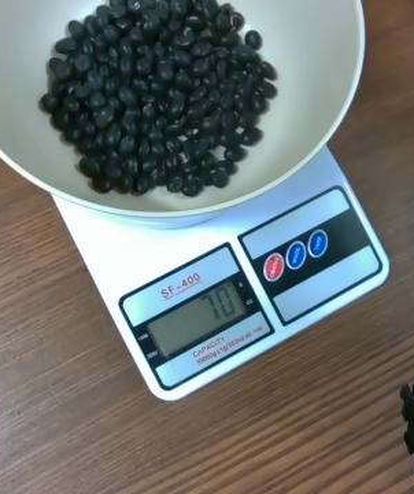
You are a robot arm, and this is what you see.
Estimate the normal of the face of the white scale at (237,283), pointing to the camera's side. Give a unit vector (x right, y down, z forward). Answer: (0.11, -0.08, -0.99)
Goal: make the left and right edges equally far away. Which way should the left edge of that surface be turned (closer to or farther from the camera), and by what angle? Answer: turn it 10 degrees farther from the camera
